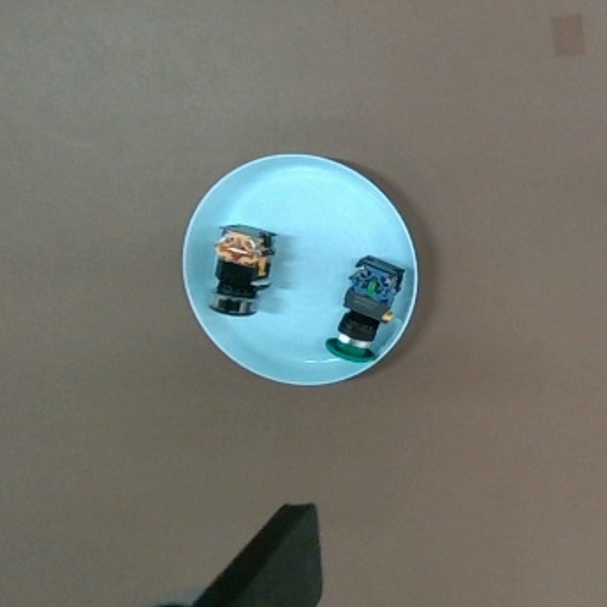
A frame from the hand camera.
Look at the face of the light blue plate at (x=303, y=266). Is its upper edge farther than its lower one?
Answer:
nope
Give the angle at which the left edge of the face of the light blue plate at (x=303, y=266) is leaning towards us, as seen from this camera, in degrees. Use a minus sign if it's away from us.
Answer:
-20
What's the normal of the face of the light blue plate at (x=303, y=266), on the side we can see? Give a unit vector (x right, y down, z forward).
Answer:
x=-0.34, y=0.23, z=-0.91
